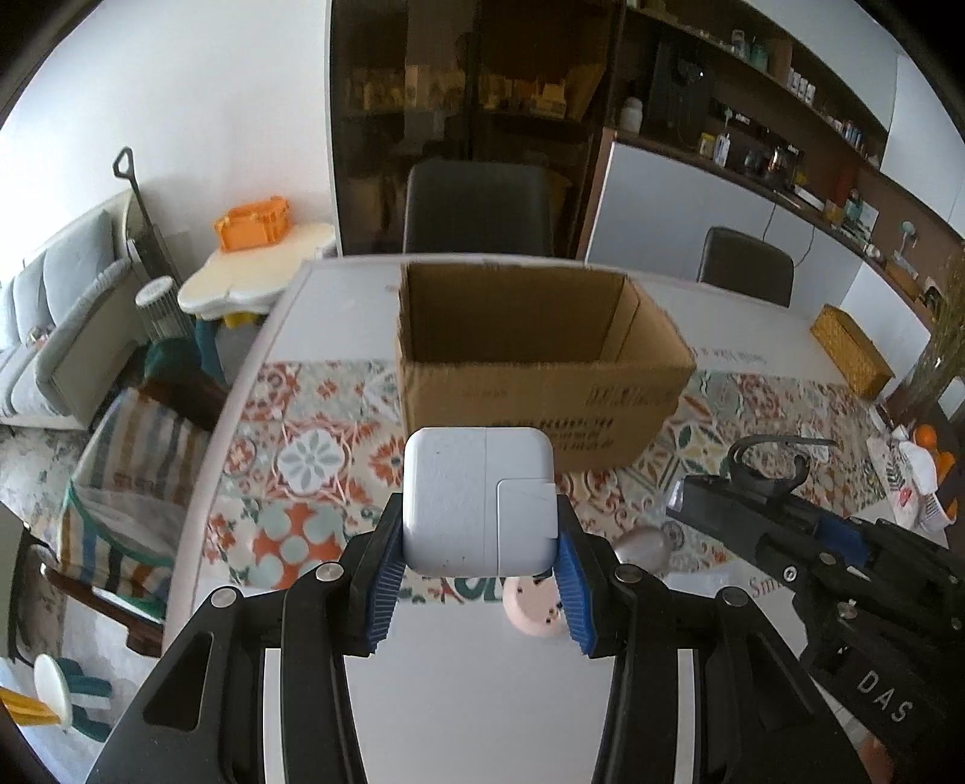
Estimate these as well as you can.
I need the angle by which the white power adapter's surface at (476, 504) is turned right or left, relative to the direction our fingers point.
1° right.

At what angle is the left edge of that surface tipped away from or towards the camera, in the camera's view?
1° towards.

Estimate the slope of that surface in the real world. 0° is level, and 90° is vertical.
19°.

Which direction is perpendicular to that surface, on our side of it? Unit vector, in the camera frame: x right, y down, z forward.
(0.04, -0.41, -0.91)

